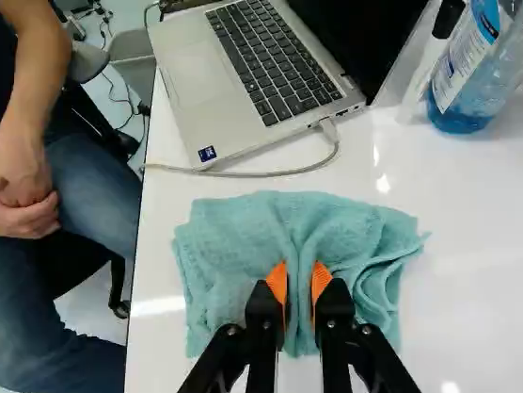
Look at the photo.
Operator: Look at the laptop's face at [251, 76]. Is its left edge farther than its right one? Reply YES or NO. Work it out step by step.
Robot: Normal (right, down, forward): (-0.18, -0.50, -0.85)
Result: YES
